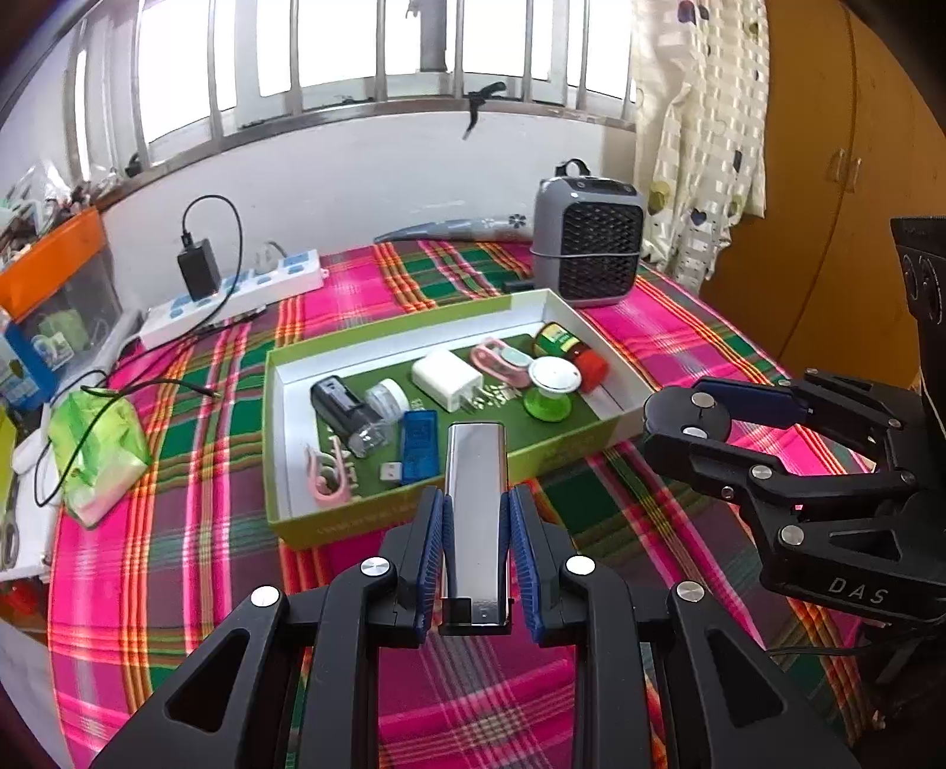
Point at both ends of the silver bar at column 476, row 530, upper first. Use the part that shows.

column 476, row 423 and column 476, row 635

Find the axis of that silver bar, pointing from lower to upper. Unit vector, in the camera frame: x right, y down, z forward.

[0.00, -0.65, 0.76]

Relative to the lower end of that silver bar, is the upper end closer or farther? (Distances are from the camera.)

farther

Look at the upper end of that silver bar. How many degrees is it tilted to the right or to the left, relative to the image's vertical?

0°

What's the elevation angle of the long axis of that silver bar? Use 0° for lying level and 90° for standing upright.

3°

